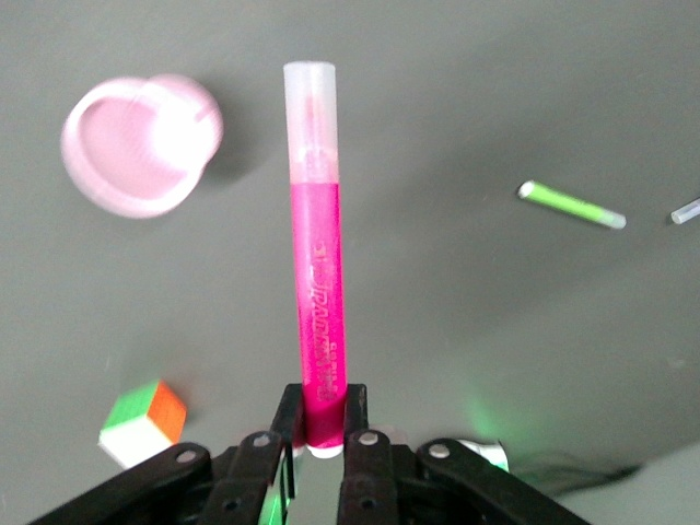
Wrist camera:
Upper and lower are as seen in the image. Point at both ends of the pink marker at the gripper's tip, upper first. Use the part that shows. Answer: 308,62 and 327,457
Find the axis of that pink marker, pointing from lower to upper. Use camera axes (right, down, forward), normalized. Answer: [-0.03, -0.98, -0.17]
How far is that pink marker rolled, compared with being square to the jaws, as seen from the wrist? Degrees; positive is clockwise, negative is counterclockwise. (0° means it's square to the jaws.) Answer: -1
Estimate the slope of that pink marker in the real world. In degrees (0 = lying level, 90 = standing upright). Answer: 17°
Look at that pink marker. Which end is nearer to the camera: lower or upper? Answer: upper
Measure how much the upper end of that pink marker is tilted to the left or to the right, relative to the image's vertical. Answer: left by 3°
